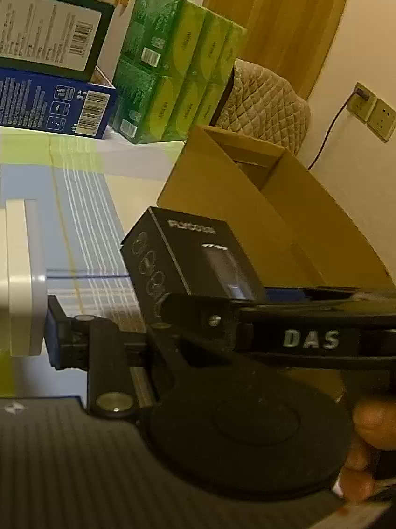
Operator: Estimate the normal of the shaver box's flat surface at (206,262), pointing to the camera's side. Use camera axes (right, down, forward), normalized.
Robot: (0.51, -0.67, -0.54)
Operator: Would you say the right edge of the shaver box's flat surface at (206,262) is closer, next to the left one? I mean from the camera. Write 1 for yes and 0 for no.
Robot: 0
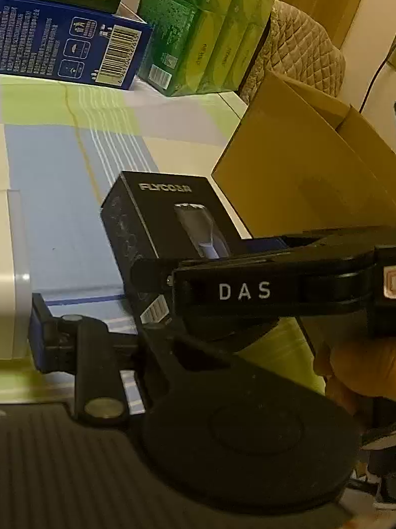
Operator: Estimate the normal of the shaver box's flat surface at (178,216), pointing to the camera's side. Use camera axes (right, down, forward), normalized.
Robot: (0.48, -0.57, -0.66)
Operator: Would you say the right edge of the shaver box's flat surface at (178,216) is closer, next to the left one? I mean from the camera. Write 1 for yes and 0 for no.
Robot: 0
